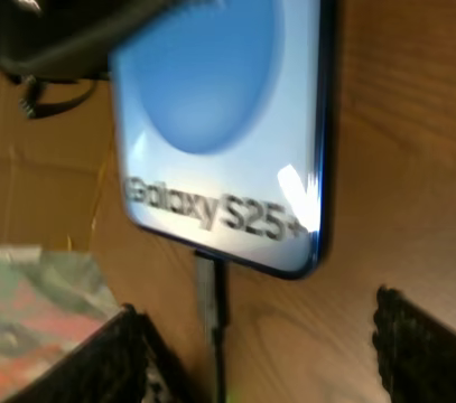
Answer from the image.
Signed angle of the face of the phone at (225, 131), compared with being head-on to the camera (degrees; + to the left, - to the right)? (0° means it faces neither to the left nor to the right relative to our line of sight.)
41
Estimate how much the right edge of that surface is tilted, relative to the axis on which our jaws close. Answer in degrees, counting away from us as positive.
-37
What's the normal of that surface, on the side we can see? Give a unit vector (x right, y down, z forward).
[-0.65, 0.21, -0.73]
